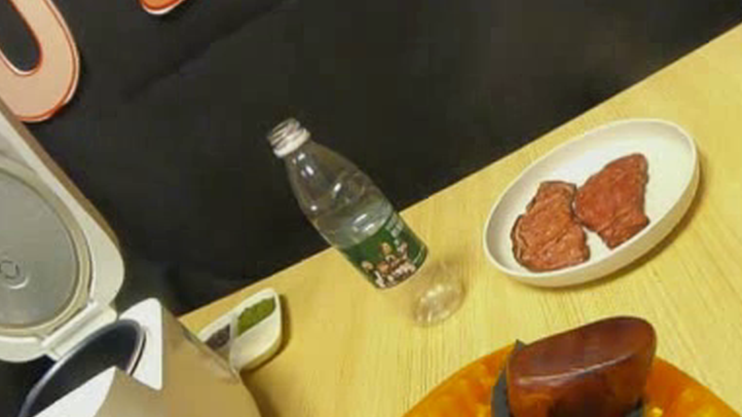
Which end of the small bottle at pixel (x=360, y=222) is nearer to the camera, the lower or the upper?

Upper.

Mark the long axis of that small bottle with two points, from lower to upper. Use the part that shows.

(x=453, y=311) and (x=273, y=128)

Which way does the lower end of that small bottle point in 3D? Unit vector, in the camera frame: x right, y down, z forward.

(0.63, 0.74, 0.23)

